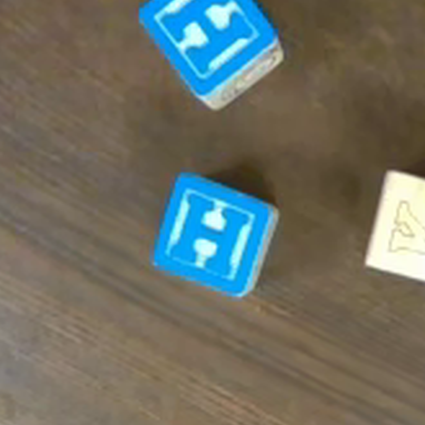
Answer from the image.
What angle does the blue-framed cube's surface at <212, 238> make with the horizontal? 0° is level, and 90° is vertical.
1°
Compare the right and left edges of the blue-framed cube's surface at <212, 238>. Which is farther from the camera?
the left edge
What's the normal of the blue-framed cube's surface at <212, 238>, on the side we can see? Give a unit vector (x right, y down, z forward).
(-0.17, -0.02, -0.98)
